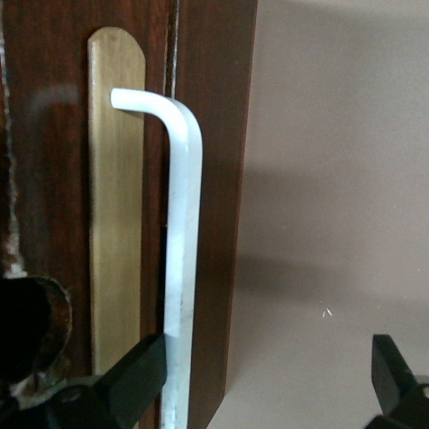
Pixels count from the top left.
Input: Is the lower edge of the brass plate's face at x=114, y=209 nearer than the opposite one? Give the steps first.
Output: Normal (right, down, forward): (0.89, 0.16, -0.42)
Result: Nope.
